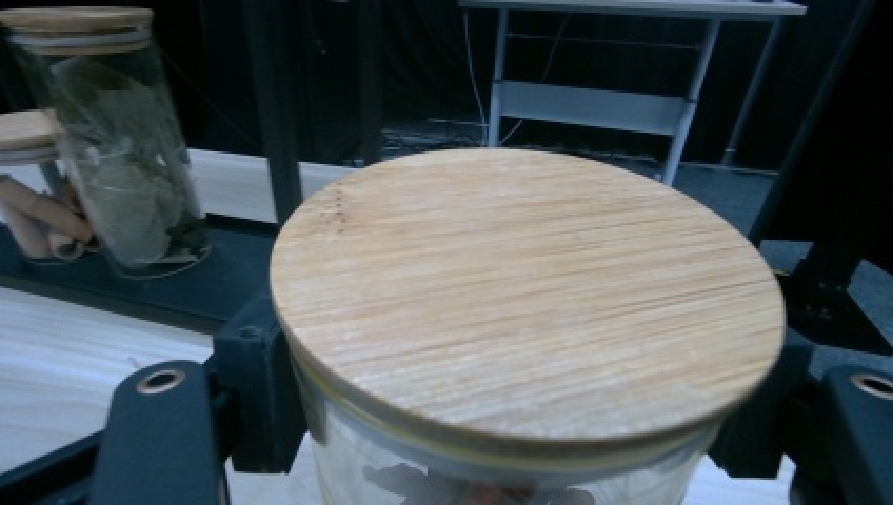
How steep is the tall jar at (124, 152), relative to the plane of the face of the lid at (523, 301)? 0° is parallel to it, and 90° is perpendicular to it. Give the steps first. Ends: upper (78, 6); lower (161, 275)
Axis, lower to upper (right, down, forward): (0.07, -0.85, -0.52)
Other normal: (0.04, -0.80, -0.60)
Result: 85°
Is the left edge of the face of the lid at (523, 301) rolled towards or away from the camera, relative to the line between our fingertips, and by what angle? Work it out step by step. Normal (right, down, forward): (0.04, -0.80, -0.60)
Line between the fingertips: (1.00, 0.01, 0.01)
Result: towards by 2°
